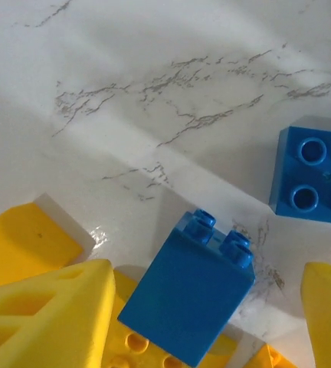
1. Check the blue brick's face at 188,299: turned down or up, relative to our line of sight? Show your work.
Normal (right, down, forward): [-0.20, 0.07, -0.98]
Result: down
